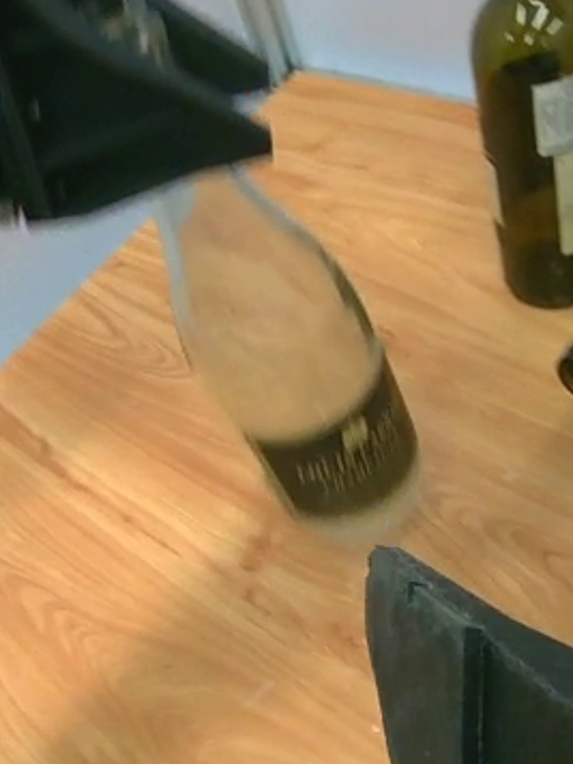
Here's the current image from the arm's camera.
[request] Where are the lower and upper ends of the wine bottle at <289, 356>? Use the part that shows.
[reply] <387, 536> and <189, 174>
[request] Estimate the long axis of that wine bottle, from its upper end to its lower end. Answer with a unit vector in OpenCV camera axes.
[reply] [0.39, 0.70, 0.60]
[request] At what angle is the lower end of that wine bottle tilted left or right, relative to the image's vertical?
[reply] Right by 29°.
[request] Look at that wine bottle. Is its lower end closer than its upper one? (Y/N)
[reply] N
